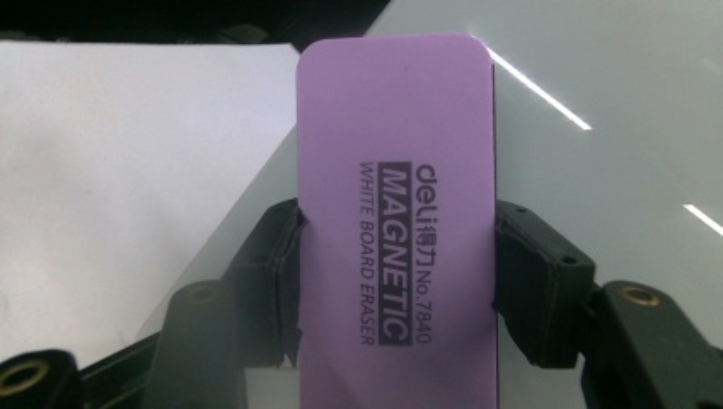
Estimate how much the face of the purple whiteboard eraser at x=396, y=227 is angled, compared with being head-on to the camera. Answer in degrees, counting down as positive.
0

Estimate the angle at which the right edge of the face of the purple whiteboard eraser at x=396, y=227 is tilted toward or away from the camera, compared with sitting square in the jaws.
7 degrees toward the camera.

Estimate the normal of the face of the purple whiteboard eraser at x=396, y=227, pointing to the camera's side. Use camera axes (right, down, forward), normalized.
x=-0.11, y=-0.07, z=-0.99

